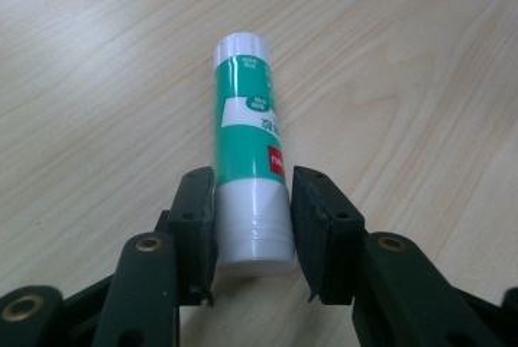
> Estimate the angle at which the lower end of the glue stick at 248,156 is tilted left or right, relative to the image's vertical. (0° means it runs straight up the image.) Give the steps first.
Ends: lower 260,276; upper 236,33
Result: 6° right
